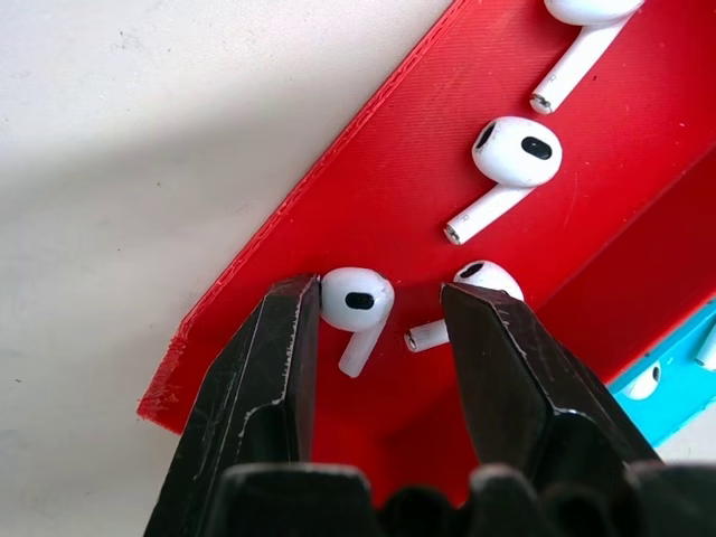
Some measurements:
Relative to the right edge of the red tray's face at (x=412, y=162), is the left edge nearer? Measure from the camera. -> yes
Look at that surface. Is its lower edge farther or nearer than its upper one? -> farther
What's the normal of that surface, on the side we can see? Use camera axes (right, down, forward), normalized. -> (0.14, 0.36, -0.92)
